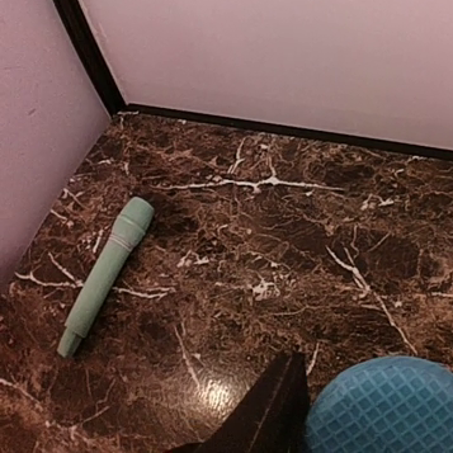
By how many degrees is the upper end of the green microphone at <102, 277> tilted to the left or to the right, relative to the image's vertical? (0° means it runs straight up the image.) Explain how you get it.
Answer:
Ends: upper <145, 201>; lower <64, 357>
Result: right by 27 deg
